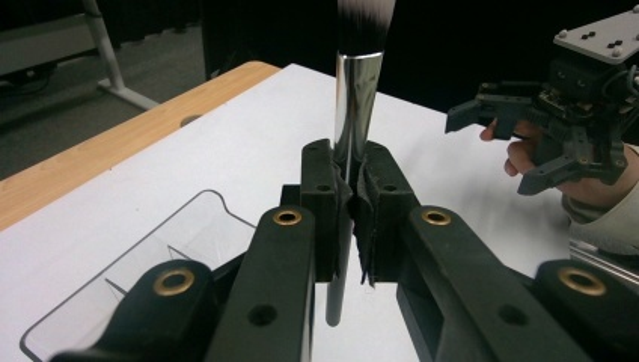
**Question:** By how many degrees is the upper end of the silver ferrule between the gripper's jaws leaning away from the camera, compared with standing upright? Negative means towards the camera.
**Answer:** 5

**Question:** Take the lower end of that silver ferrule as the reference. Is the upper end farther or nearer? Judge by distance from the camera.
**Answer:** nearer

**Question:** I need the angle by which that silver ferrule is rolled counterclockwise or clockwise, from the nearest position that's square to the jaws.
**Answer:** clockwise by 3°

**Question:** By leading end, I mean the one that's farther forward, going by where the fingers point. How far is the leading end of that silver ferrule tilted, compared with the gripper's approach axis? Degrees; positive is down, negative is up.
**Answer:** 71

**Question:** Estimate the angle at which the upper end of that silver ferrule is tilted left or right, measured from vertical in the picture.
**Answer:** right by 7°

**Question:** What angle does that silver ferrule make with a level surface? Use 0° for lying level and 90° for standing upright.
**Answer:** 84°

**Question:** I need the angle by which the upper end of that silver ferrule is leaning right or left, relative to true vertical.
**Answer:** left by 3°

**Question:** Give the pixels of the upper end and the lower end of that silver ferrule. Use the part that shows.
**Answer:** 361,50 and 345,182

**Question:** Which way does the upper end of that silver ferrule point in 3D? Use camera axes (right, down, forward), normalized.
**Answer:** x=0.05, y=-0.80, z=-0.60

